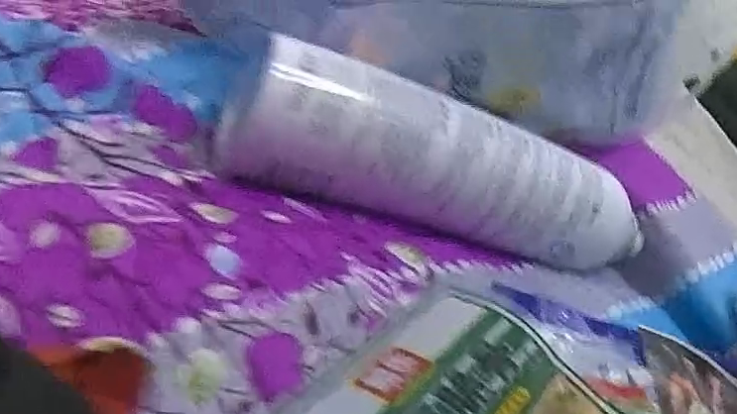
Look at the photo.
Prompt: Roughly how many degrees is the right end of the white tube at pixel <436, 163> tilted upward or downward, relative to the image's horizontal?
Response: Downward by 20 degrees.

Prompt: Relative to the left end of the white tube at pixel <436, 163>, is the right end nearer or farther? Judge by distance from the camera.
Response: Farther.

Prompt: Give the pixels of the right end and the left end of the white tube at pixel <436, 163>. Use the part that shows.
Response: <640, 248> and <229, 100>

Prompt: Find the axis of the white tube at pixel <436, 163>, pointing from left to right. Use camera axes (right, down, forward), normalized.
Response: [0.86, 0.29, 0.42]

